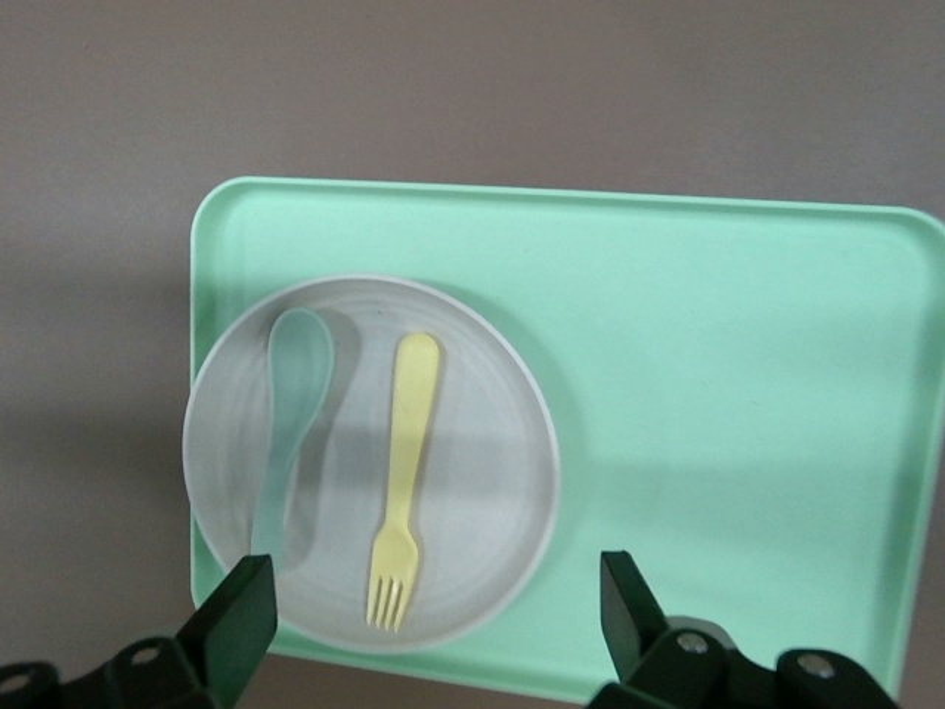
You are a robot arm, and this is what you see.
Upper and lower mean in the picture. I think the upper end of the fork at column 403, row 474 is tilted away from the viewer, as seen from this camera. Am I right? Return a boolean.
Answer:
False
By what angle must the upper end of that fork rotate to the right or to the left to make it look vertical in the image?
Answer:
Turn it 8° left.
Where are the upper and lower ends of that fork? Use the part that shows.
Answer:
column 421, row 332 and column 382, row 630
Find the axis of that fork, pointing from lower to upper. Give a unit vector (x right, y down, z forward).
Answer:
[0.14, -0.98, -0.13]
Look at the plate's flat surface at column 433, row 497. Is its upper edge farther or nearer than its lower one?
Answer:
Nearer.
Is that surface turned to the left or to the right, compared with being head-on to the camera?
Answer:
Left.
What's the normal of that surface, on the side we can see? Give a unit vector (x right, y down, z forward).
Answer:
[-0.11, 0.11, -0.99]
